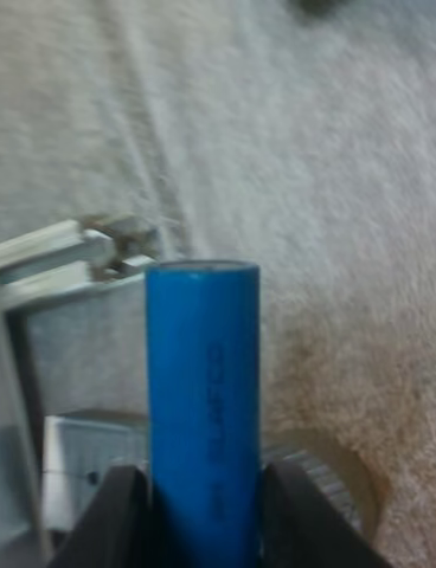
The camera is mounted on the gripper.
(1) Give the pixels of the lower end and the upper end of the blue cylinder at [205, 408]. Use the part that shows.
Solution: [209, 567] and [201, 261]
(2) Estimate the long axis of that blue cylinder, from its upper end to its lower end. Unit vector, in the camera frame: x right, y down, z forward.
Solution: x=0.02, y=1.00, z=0.07
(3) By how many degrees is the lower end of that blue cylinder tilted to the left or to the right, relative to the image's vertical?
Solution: 1° to the right.
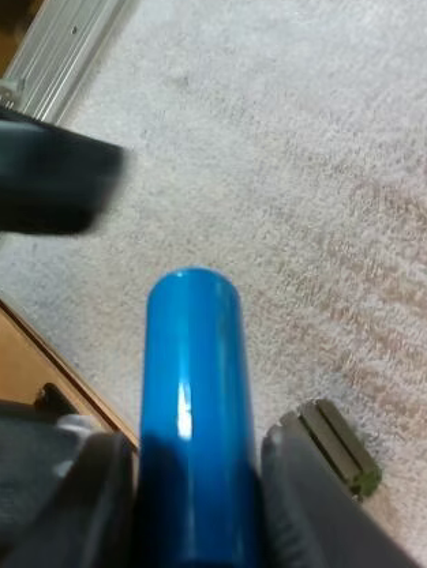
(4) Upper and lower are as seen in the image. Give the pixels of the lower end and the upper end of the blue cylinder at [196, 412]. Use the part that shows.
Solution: [201, 567] and [191, 269]
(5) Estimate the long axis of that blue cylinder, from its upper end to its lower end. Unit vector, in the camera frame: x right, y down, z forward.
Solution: x=0.04, y=0.61, z=-0.79
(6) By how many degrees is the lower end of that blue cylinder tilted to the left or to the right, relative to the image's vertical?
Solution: 2° to the right.
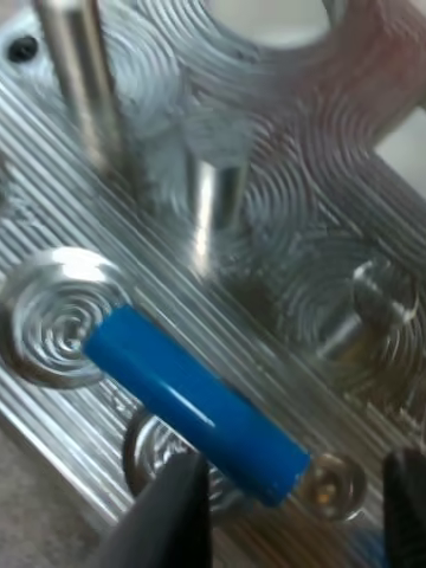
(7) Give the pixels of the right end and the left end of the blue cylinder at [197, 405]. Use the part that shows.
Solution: [293, 488] and [102, 322]
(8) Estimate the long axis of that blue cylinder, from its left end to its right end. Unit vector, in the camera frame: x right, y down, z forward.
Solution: x=0.75, y=0.65, z=-0.11
